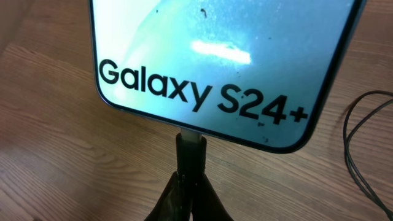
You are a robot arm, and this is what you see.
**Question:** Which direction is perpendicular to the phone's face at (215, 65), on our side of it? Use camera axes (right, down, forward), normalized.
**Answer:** [-0.25, 0.33, -0.91]

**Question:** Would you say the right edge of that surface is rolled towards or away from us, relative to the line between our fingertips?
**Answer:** towards

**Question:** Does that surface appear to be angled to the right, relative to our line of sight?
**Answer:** no

